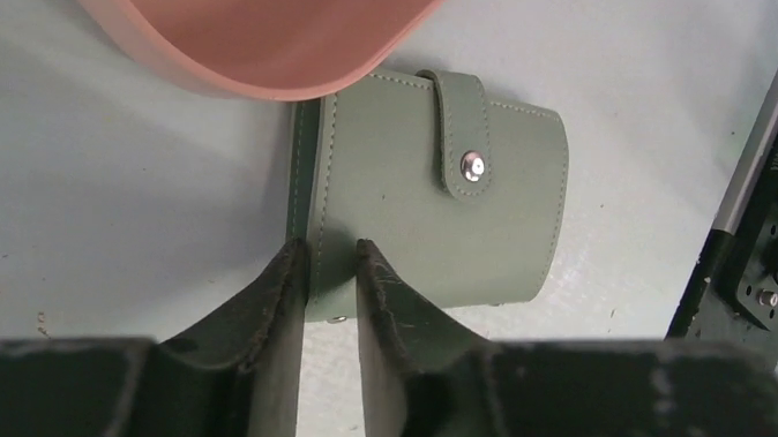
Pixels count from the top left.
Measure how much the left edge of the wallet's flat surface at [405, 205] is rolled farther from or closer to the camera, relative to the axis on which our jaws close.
closer by 29°
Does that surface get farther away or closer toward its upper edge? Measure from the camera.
closer
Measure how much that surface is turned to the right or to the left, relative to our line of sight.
right by 37°
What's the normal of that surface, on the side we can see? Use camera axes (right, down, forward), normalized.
(0.57, 0.18, -0.80)
